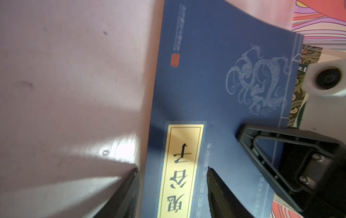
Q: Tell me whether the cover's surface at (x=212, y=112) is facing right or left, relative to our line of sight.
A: right
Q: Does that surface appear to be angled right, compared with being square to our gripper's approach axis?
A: yes
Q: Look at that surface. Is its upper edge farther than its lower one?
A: no
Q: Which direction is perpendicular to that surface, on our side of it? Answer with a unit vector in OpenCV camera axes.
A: x=0.33, y=0.19, z=-0.93
